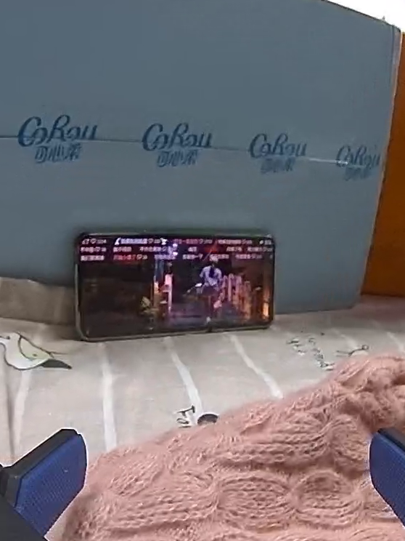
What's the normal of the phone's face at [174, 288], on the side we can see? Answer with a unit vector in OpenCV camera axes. (0.44, 0.00, -0.90)
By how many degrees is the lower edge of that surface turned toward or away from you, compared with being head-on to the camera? away from me by 2°
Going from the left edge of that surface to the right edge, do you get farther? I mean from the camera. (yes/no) yes
